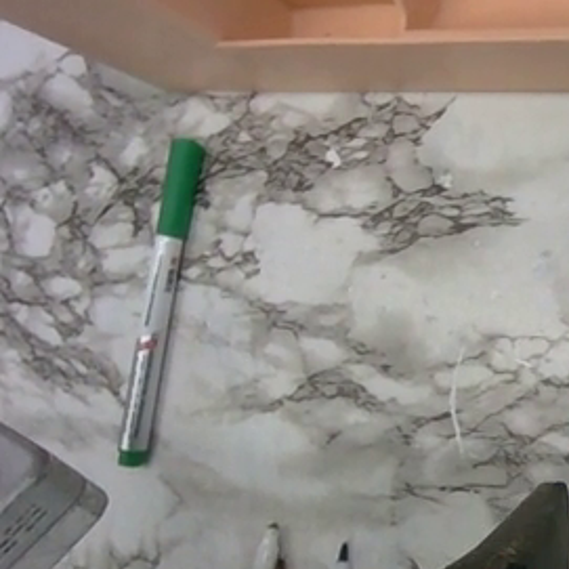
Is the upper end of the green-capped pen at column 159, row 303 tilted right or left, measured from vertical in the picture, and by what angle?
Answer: right by 10 deg
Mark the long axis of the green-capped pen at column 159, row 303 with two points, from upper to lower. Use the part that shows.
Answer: column 188, row 139 and column 131, row 467
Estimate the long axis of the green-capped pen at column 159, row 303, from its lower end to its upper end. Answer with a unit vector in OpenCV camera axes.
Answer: x=0.19, y=-0.98, z=0.01
